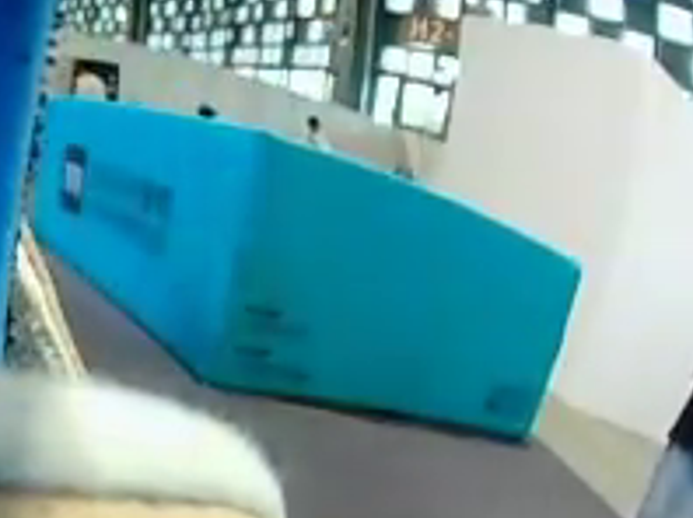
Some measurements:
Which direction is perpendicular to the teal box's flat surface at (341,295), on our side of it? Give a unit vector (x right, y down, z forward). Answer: [0.58, 0.28, -0.77]
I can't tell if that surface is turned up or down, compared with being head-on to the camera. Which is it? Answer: down
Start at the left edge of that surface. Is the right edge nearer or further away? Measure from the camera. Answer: further away
